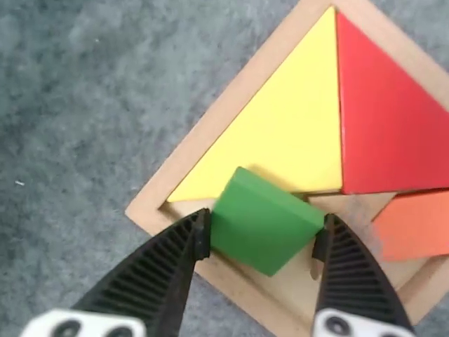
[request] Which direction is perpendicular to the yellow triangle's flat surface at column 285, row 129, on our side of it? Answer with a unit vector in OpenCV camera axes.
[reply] (-0.01, 0.13, -0.99)
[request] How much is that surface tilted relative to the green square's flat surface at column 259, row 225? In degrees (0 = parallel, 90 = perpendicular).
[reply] 26 deg
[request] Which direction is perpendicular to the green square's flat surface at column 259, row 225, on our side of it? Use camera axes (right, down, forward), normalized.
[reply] (-0.25, 0.49, -0.84)
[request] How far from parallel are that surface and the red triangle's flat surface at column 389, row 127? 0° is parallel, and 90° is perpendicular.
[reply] 28 deg
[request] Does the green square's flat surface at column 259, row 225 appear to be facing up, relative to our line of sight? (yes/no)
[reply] No
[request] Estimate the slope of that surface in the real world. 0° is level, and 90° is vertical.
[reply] 27 deg
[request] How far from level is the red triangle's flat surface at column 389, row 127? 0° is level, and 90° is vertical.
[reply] 1 deg
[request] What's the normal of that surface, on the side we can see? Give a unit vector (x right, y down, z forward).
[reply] (0.02, 0.12, -0.99)
